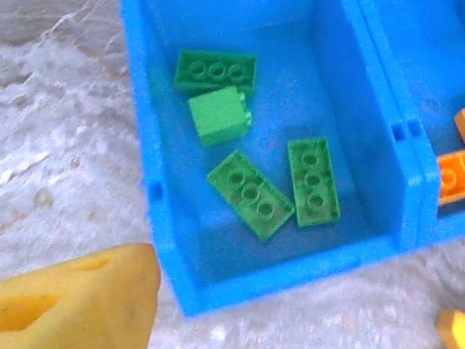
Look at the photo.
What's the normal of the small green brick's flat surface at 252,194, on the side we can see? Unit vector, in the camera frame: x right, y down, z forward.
[-0.12, -0.21, -0.97]
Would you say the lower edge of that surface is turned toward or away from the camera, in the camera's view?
Toward the camera.
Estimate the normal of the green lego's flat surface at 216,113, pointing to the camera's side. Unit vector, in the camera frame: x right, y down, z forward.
[-0.04, -0.20, -0.98]
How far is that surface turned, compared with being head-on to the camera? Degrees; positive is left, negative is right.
4
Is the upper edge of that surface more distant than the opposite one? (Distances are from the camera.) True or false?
True.
